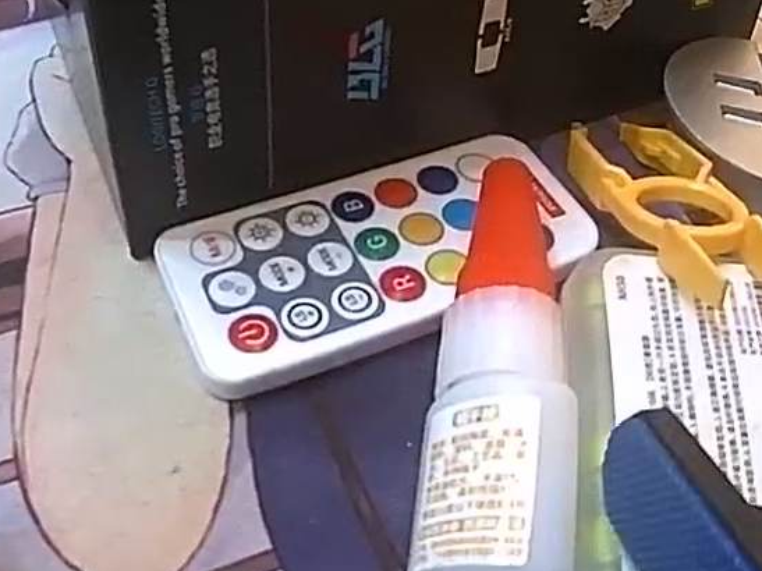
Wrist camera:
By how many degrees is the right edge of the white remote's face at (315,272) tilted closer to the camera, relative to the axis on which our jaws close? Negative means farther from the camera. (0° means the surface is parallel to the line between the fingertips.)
3
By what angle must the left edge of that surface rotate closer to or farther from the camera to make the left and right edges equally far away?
turn it farther from the camera by 2 deg
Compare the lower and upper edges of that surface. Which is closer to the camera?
the lower edge
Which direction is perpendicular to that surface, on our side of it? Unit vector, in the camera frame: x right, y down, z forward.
(0.08, -0.63, -0.77)
